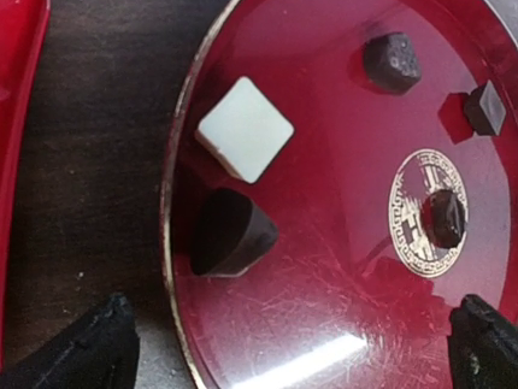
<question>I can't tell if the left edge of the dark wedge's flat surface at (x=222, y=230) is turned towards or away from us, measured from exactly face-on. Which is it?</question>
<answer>Away</answer>
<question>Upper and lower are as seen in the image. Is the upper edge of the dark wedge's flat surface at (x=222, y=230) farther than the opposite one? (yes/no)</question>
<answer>Yes</answer>
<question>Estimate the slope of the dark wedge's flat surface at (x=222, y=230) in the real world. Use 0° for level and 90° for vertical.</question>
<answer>78°</answer>
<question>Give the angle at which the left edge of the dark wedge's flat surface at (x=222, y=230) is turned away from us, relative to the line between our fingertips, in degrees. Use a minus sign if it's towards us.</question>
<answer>42</answer>
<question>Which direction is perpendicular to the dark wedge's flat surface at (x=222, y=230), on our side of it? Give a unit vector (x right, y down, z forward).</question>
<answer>x=-0.72, y=-0.36, z=-0.60</answer>
